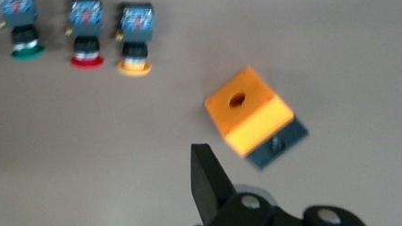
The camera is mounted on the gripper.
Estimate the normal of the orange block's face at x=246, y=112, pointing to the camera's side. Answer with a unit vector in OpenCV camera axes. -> (-0.59, -0.57, -0.57)
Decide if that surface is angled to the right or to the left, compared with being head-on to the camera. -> left
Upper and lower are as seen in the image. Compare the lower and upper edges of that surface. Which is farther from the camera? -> upper
